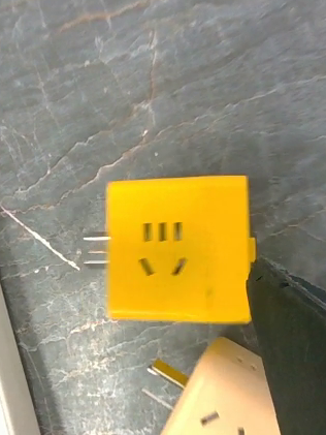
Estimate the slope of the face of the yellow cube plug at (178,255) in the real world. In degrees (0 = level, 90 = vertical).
1°
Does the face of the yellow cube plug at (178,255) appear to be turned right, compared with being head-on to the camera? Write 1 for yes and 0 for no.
0
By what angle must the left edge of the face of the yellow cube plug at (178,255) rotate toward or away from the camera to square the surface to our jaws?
Turn it toward the camera by 19°
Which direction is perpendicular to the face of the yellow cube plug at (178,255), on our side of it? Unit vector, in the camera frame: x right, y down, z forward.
x=-0.25, y=-0.08, z=-0.97
